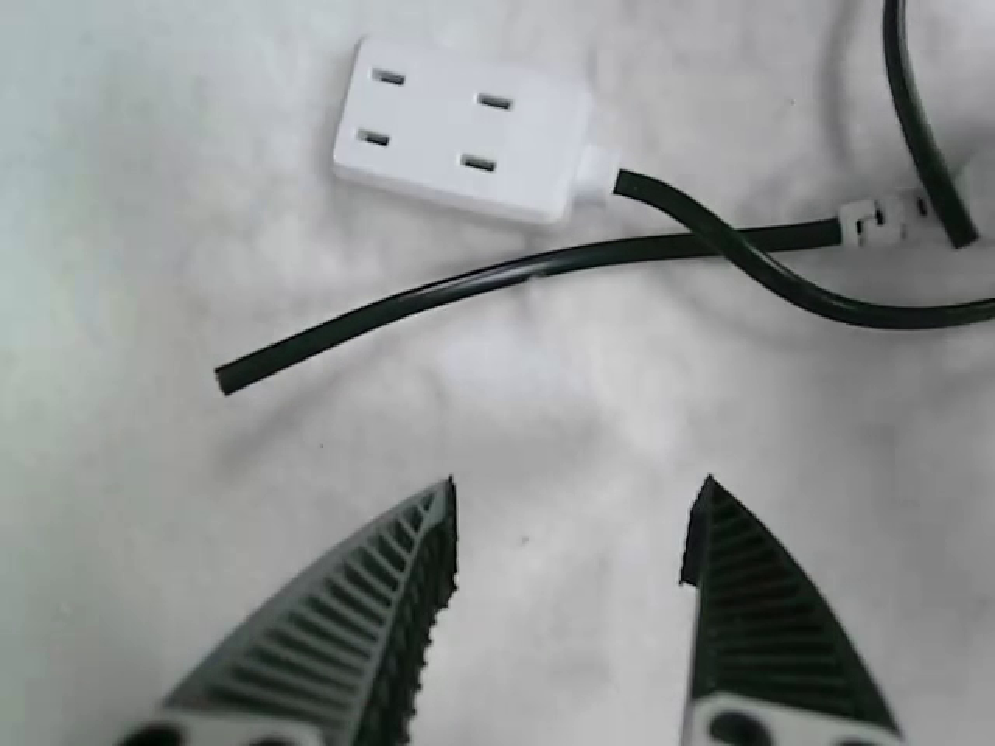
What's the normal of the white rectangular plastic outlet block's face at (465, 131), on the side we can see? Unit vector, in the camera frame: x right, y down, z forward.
[-0.19, -0.02, -0.98]
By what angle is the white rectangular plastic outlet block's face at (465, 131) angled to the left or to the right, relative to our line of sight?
14° to the left
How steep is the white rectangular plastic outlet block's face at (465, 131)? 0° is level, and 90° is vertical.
2°
